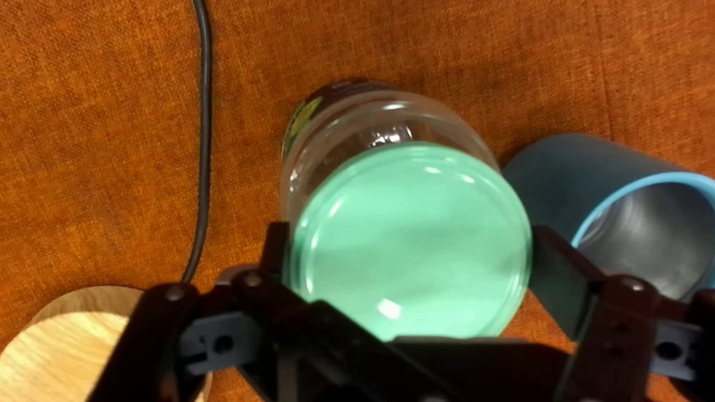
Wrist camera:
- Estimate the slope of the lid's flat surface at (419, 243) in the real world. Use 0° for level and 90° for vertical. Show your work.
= Normal (right, down, forward): (0.11, 0.24, -0.97)
Up: (0.11, 0.31, -0.94)
Result: 4 degrees.
